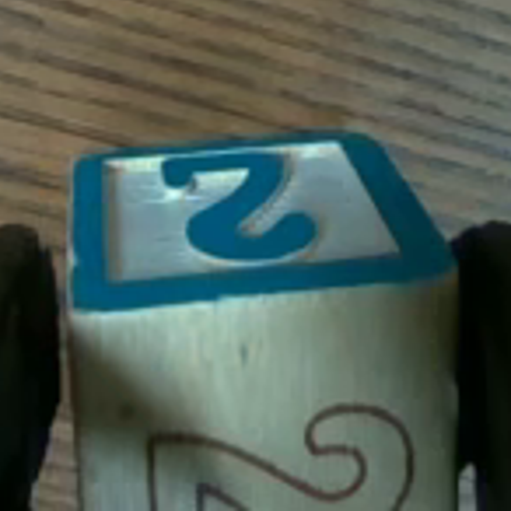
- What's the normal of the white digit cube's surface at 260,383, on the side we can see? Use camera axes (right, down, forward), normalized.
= x=0.12, y=0.46, z=-0.88
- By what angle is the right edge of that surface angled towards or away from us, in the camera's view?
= 9° away from us
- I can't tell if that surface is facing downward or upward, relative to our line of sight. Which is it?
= downward
